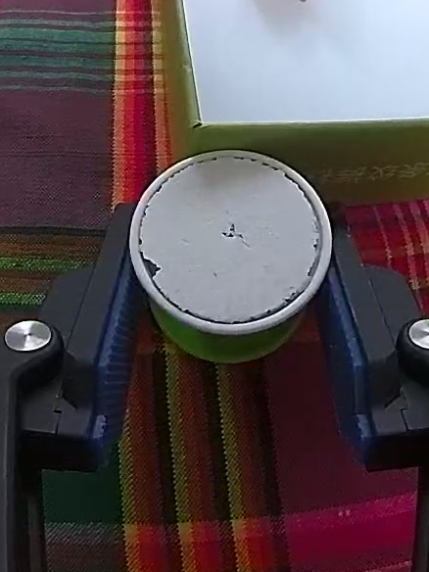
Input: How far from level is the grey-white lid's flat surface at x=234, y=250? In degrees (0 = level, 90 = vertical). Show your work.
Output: Normal (right, down, forward): (0.00, -0.31, -0.95)
Up: (0.11, -0.33, -0.94)
Result: 7 degrees
